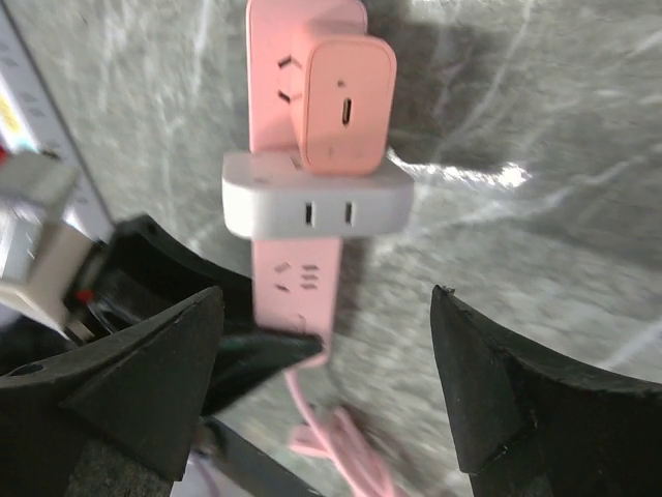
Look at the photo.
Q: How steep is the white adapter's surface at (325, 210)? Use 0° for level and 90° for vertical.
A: 46°
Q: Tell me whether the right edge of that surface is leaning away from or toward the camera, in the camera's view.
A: Away
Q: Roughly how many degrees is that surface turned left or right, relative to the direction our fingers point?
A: Right by 12°
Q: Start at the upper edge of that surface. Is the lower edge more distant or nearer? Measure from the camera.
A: More distant
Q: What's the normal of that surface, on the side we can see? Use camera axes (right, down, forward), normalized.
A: [0.17, 0.45, -0.88]
